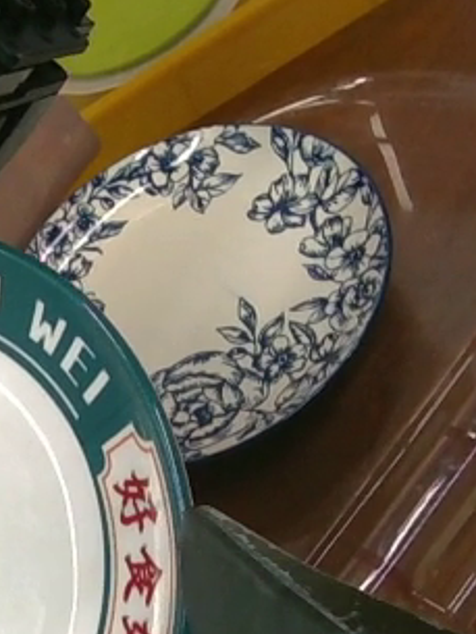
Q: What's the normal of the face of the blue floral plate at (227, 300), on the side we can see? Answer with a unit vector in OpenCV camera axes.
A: x=-0.32, y=-0.54, z=-0.78
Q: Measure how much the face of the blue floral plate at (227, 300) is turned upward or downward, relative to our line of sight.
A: 36° up
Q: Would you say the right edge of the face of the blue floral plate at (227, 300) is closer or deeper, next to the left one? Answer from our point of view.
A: Closer
